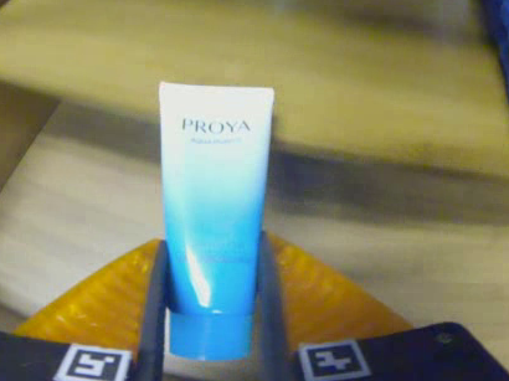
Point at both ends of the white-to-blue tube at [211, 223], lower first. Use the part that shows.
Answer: [205, 360] and [218, 83]
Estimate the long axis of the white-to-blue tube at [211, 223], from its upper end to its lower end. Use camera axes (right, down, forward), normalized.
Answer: x=-0.05, y=0.97, z=0.22
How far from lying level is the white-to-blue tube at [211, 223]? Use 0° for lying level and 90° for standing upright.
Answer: 36 degrees.
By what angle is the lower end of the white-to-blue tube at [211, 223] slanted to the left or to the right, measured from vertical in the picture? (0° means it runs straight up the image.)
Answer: Left by 3 degrees.
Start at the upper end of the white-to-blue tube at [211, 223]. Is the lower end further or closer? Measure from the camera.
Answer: Further.
